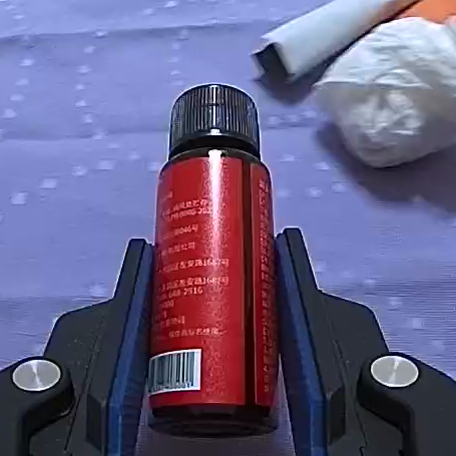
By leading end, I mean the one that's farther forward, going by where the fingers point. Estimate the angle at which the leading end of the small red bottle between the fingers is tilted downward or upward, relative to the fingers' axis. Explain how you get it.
Ends: upper [215, 84]; lower [216, 436]
Axis, lower to upper (right, down, forward): [-0.01, -0.90, 0.43]
Fingers: [-0.03, -0.45, 0.89]
Result: up by 37°
